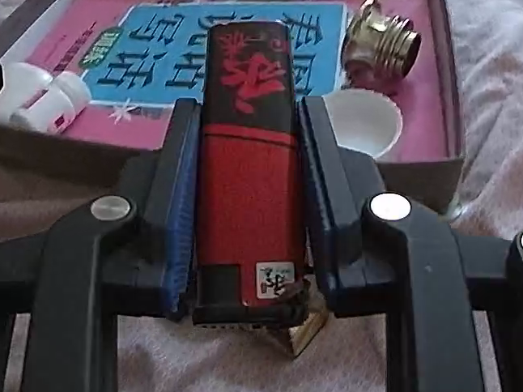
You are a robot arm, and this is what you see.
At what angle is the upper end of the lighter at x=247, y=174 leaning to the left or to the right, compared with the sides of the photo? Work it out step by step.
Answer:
Ends: upper x=246, y=19; lower x=249, y=327
Result: 1° to the left
